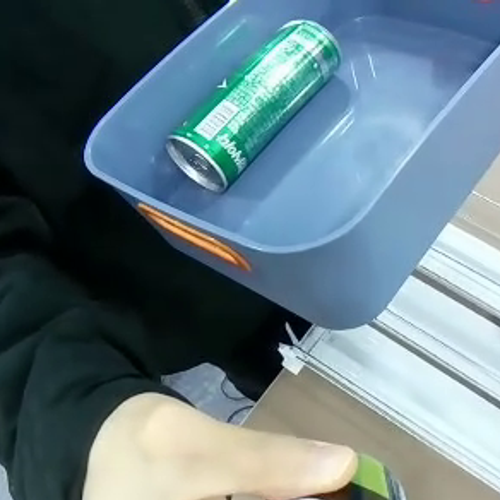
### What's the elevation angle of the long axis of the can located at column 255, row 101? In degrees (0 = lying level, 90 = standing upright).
3 degrees

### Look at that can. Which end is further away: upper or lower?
The upper end

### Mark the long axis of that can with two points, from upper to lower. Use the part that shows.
column 328, row 32 and column 186, row 175

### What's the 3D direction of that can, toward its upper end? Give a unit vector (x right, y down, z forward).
x=0.60, y=-0.74, z=0.30

